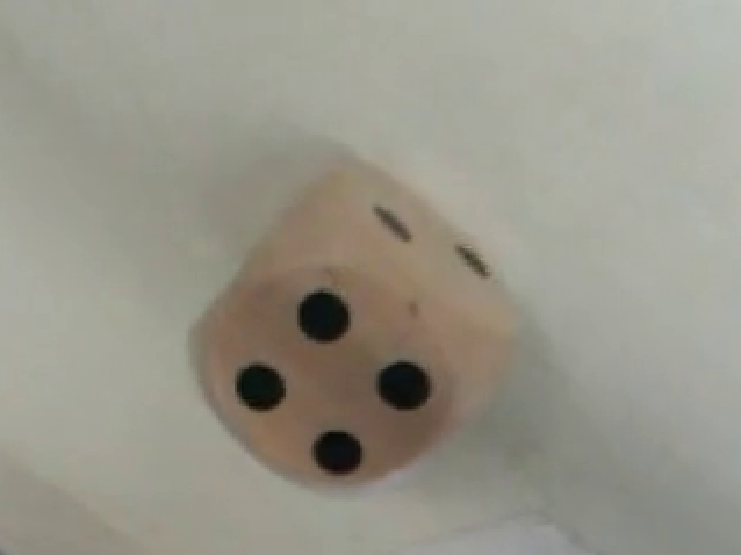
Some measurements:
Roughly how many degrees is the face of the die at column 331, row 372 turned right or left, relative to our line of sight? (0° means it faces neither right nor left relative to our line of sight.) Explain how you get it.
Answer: Normal (right, down, forward): (-0.05, 0.22, -0.97)
Result: left by 5 deg
